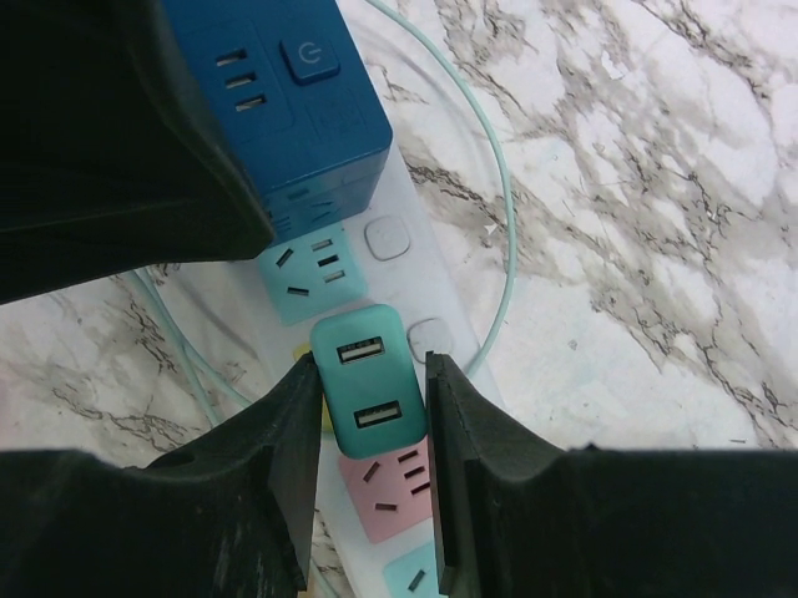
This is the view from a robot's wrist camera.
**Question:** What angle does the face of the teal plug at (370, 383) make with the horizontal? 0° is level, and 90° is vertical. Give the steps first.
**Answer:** Normal (right, down, forward): (0.06, -0.05, -1.00)
Up: (0.16, -0.10, -0.98)
Result: 7 degrees.

